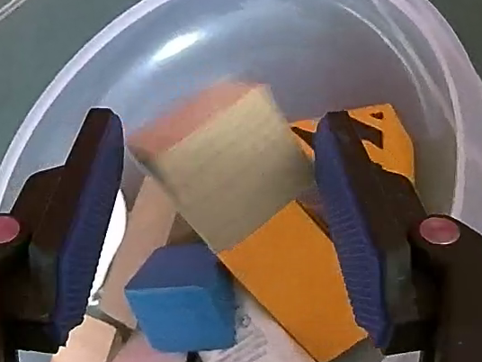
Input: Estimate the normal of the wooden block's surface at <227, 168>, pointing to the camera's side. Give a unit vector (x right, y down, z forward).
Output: x=0.38, y=0.35, z=-0.86
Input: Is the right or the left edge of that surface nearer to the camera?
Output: left
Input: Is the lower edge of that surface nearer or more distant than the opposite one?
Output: more distant
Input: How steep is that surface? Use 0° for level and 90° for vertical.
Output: 71 degrees
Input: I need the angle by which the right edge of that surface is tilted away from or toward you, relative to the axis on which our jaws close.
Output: away by 20 degrees
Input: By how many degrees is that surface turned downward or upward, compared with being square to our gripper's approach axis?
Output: up by 14 degrees
